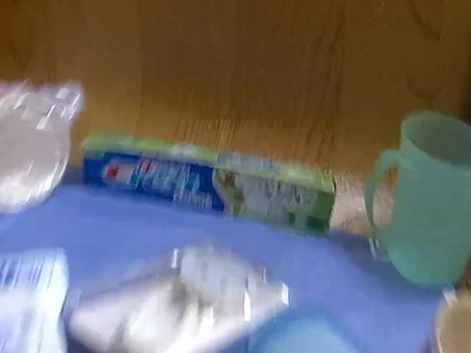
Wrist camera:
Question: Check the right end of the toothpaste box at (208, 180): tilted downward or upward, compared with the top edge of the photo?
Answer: Down.

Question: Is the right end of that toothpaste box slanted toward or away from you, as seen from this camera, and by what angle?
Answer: Toward by 6°.

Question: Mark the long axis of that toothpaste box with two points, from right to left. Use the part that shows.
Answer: (332, 208) and (80, 158)

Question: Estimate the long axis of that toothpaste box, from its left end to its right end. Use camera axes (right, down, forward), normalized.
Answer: (0.98, 0.18, -0.04)

